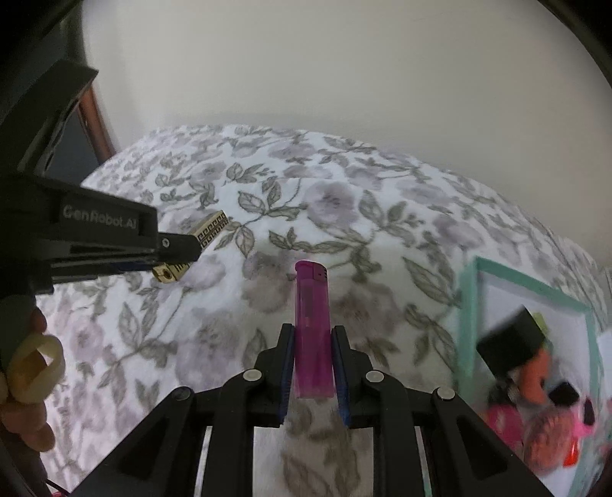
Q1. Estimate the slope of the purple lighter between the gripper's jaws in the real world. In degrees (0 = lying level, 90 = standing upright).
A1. 2°.

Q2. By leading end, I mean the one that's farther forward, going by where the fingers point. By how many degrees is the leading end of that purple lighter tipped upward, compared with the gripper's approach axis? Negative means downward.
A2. 42

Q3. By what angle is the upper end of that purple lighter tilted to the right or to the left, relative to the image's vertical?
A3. To the left by 3°.

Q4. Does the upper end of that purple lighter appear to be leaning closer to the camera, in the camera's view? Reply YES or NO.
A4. NO

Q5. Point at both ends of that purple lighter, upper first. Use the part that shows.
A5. x=309, y=260 and x=316, y=398

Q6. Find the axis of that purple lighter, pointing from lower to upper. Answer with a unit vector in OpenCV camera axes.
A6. x=-0.03, y=-0.79, z=0.62

